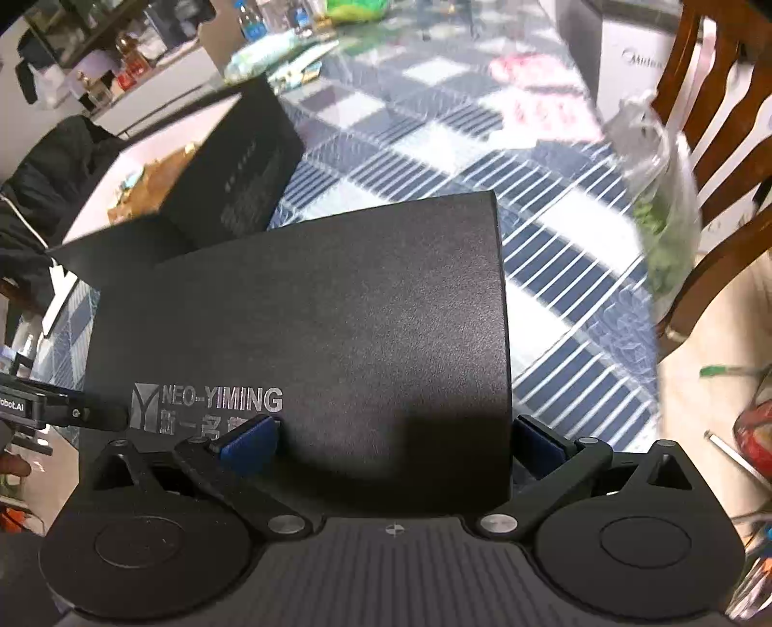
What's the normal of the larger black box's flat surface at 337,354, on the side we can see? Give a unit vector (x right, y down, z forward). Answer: (-0.32, -0.31, -0.90)
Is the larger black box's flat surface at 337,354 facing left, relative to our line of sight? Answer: Yes.
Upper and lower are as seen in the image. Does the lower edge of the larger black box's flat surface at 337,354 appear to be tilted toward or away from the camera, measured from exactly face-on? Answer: Toward.
